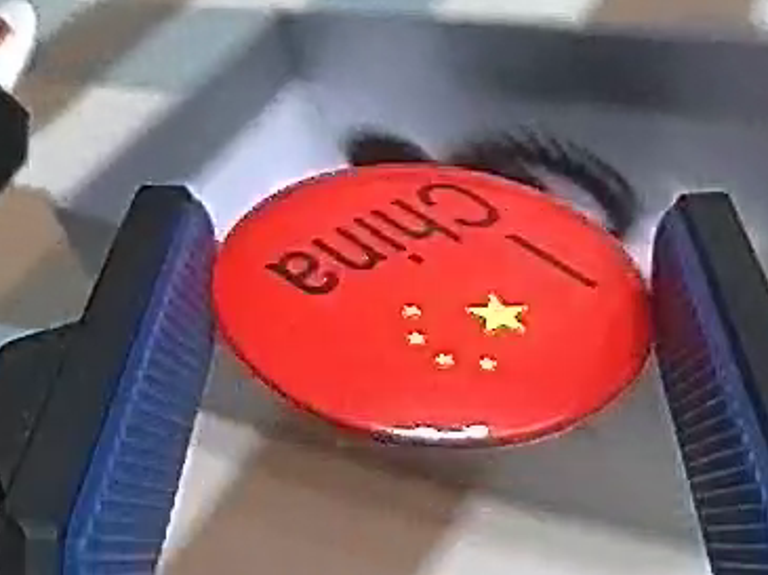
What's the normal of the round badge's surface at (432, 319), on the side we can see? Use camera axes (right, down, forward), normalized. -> [-0.01, -0.69, -0.72]
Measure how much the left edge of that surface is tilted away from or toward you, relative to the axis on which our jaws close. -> Toward me by 1 deg.
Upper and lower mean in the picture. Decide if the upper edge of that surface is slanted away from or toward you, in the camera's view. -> Away from me.
